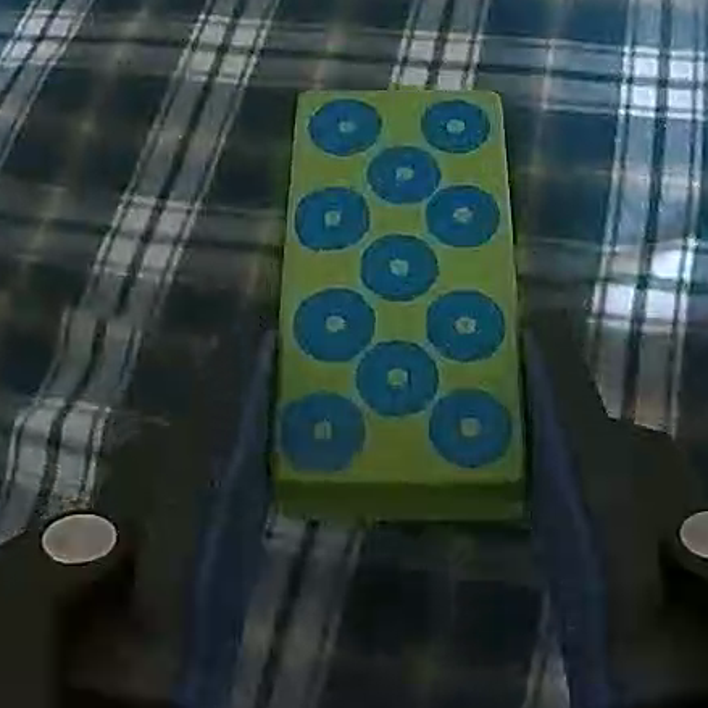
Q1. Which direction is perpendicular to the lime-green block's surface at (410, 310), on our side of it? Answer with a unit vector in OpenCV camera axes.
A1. [-0.06, -0.41, -0.91]

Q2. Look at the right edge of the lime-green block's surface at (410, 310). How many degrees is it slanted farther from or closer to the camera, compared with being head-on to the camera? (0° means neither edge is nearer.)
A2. Closer by 1 deg.

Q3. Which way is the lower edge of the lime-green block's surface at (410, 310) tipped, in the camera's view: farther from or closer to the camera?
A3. Closer.

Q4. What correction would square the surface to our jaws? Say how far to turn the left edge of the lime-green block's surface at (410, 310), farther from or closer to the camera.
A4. Turn it closer to the camera by 1 deg.

